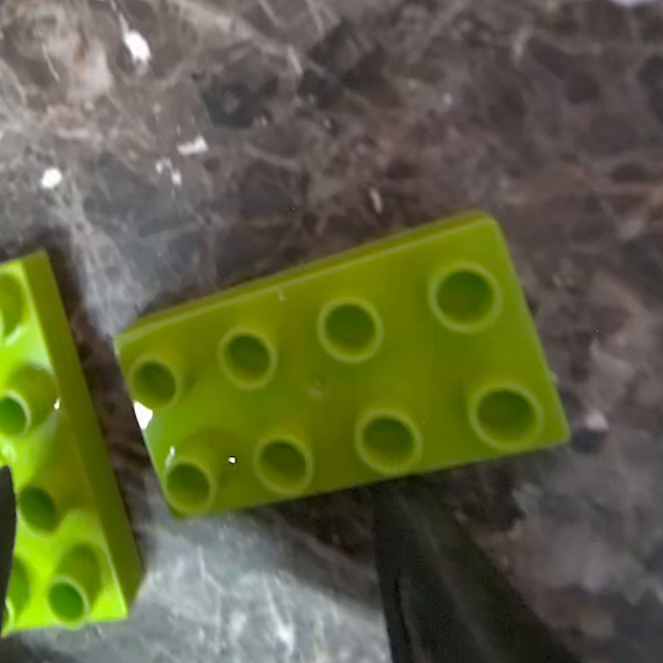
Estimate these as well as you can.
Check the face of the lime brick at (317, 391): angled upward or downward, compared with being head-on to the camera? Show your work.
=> Normal (right, down, forward): (-0.06, 0.30, -0.95)
Result: Downward.
